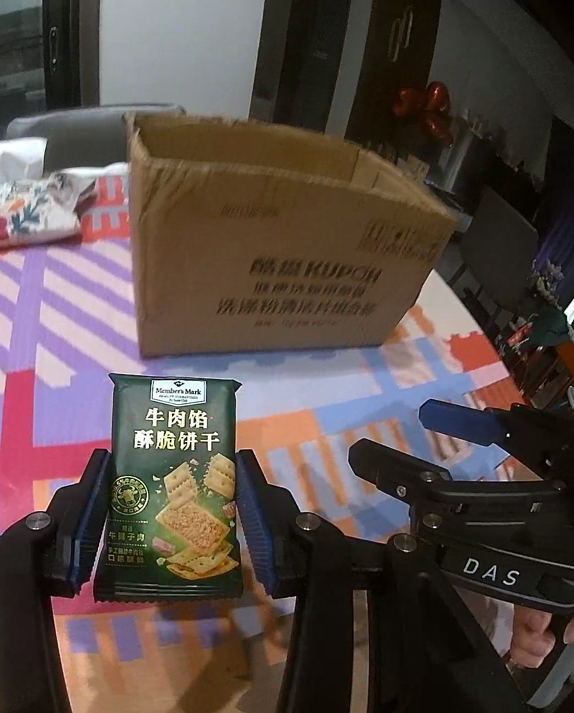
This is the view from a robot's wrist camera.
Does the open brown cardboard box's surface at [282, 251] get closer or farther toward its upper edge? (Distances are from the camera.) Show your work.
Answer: Normal (right, down, forward): (0.30, 0.79, -0.53)
Result: closer
